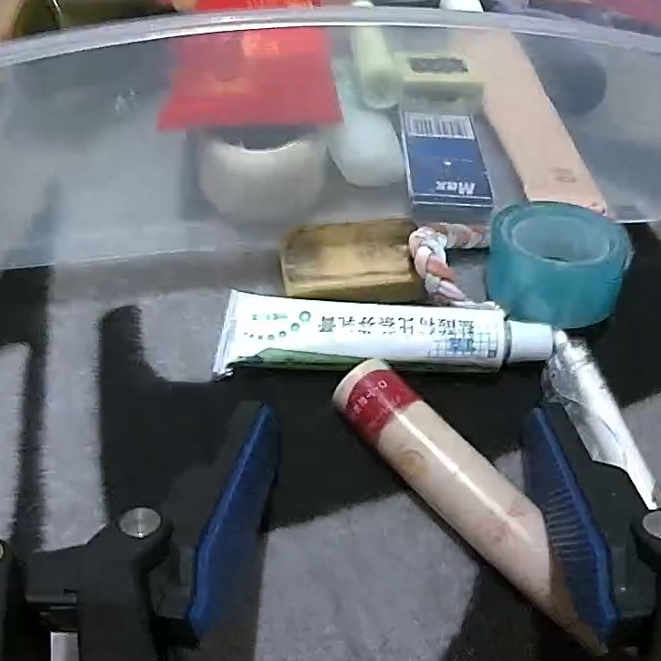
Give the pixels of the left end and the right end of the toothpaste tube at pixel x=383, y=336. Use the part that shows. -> x=214, y=328 and x=552, y=340
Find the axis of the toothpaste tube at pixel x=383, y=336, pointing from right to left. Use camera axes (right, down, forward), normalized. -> x=-0.99, y=-0.04, z=0.09
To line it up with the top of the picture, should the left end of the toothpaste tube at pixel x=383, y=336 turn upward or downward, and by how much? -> Turn it downward by 2°
